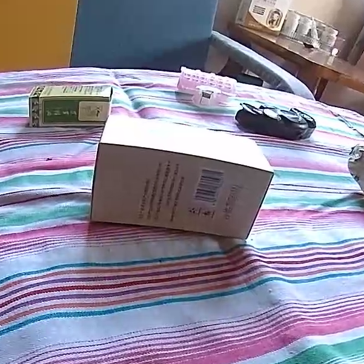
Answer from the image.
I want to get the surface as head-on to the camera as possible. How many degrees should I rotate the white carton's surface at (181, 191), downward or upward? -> turn it 29° up
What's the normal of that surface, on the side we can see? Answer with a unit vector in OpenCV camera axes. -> [0.06, 0.46, -0.89]
